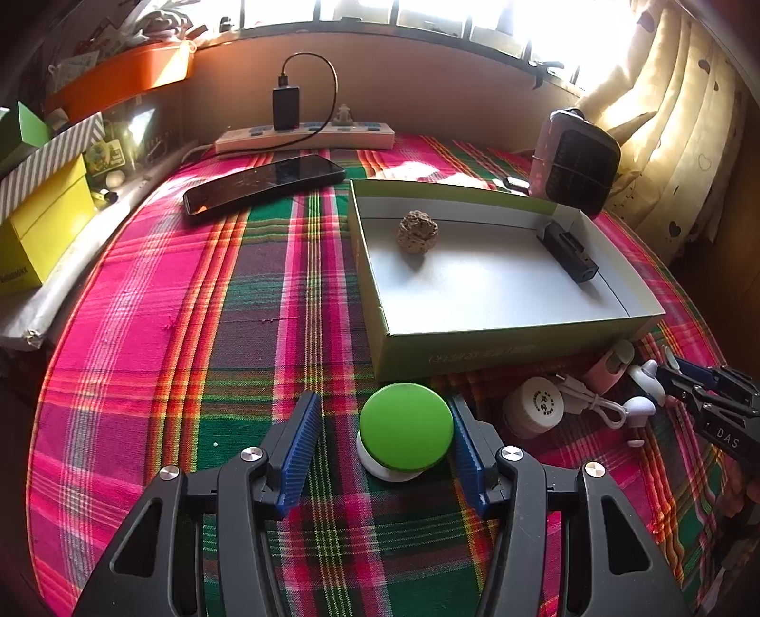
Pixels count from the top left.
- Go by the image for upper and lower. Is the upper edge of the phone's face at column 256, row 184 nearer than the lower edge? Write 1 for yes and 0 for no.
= 0
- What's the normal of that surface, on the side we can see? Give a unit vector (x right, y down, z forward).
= [0.11, -0.67, -0.74]
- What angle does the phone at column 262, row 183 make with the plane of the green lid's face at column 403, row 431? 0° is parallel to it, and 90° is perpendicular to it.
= 2 deg
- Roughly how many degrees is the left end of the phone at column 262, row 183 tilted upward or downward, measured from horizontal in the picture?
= 17 deg down
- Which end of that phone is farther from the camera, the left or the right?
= right
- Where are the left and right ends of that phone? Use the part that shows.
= column 184, row 211 and column 343, row 164
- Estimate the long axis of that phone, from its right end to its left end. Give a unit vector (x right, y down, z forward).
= [-0.78, 0.40, -0.48]
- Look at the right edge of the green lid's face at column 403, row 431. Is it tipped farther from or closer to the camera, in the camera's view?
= farther
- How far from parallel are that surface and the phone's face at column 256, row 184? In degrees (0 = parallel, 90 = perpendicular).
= 2 deg
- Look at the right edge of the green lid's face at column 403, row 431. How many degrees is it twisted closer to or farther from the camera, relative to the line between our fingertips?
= 4 deg farther
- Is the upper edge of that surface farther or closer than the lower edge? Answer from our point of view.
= farther
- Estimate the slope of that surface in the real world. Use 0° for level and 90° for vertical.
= 2 deg
